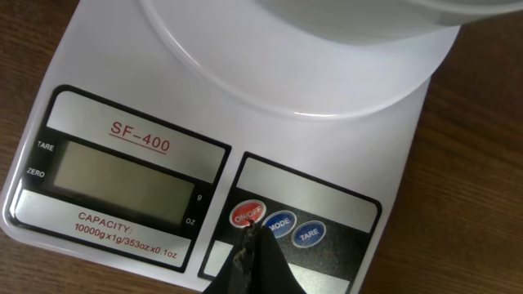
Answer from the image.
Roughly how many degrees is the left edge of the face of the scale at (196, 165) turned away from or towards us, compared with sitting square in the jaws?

Towards by 9 deg.

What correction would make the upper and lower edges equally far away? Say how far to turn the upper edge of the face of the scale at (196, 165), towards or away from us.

Turn it away from us by 7 deg.

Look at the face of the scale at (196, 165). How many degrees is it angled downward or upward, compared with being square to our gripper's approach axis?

Up by 23 deg.

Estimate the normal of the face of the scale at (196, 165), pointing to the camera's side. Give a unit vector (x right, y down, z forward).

x=0.15, y=0.05, z=-0.99

